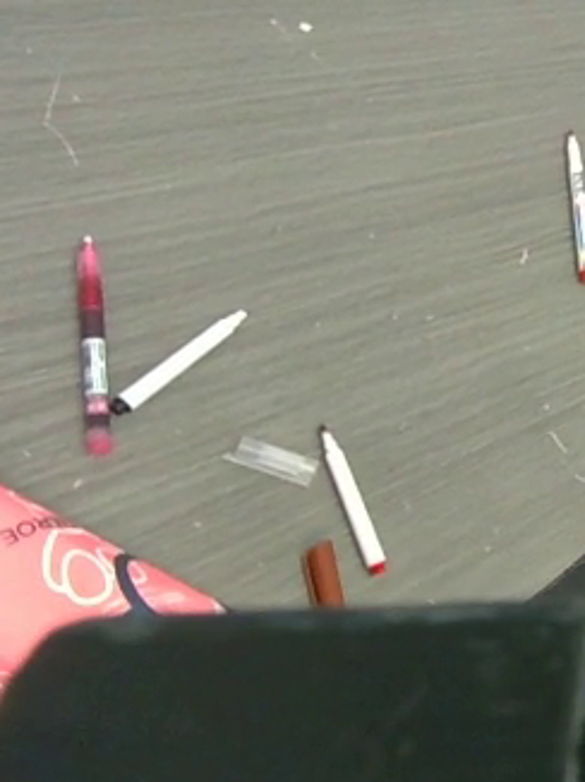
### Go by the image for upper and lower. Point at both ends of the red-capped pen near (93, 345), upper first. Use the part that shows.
(87, 236) and (99, 455)

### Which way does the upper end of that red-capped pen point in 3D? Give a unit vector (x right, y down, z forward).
(-0.12, -0.91, 0.40)

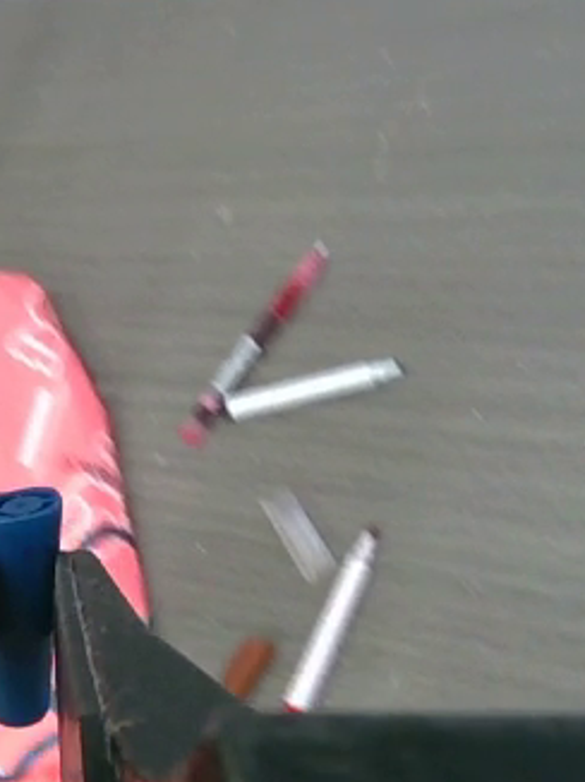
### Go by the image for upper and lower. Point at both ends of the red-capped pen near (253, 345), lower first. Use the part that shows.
(182, 440) and (327, 246)

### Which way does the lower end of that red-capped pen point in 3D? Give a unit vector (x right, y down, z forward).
(-0.55, 0.78, -0.30)

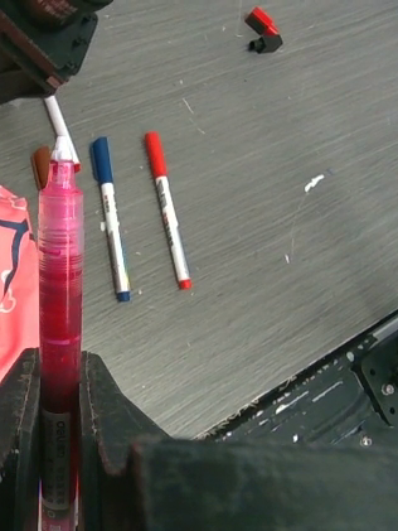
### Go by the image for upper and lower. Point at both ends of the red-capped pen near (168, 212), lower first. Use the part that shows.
(185, 289) and (151, 132)

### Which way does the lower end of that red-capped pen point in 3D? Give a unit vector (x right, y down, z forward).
(0.22, 0.97, -0.13)

